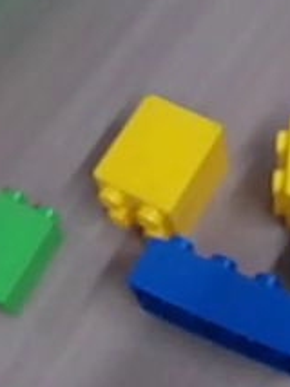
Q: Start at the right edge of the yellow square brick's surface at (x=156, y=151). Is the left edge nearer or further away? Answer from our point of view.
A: further away
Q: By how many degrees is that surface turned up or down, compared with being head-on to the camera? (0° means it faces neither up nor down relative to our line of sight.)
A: up by 28 degrees
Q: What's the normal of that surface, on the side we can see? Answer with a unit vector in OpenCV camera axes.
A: [-0.16, -0.42, -0.89]
